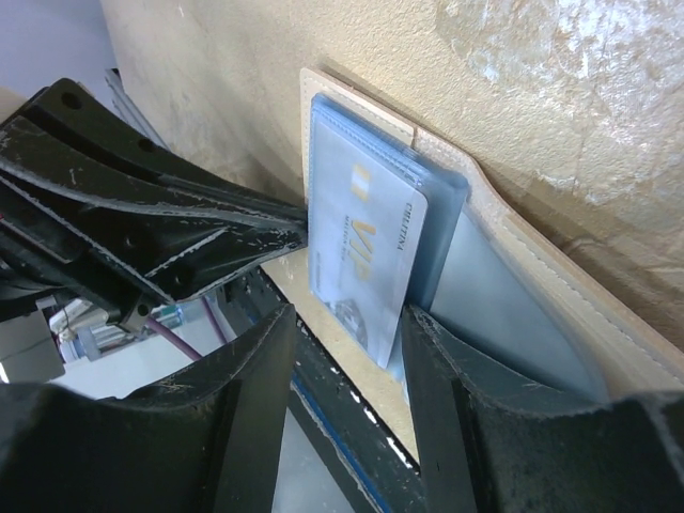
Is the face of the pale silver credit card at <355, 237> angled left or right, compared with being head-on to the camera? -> Left.
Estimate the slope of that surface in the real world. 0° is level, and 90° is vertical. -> 3°.
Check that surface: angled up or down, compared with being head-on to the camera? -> Down.
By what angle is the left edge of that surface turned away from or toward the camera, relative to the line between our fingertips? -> Away by 53°.
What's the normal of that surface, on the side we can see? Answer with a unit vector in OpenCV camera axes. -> (-0.80, 0.35, -0.48)
